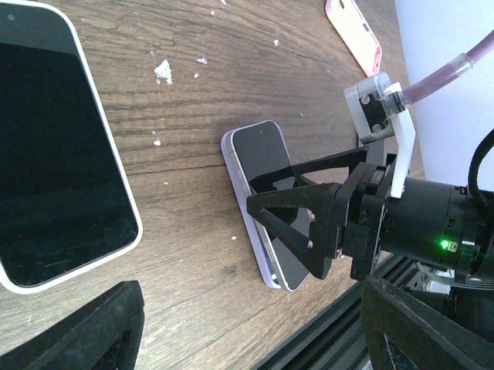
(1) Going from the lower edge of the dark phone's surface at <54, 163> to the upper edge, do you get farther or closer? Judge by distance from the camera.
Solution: farther
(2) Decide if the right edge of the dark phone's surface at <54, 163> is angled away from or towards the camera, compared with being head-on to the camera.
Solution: away
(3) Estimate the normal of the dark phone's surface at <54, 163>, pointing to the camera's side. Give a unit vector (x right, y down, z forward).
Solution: [0.68, -0.13, -0.72]
